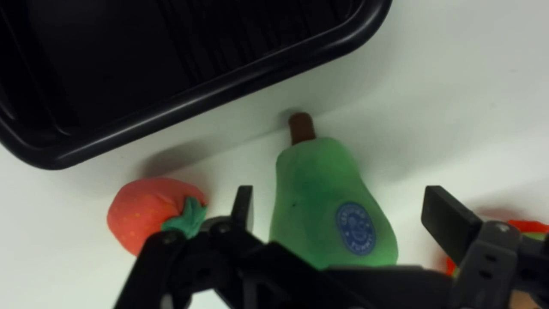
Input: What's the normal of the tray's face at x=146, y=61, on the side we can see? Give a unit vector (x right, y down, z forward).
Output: x=-0.12, y=0.17, z=-0.98
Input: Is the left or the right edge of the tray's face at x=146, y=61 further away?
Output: left
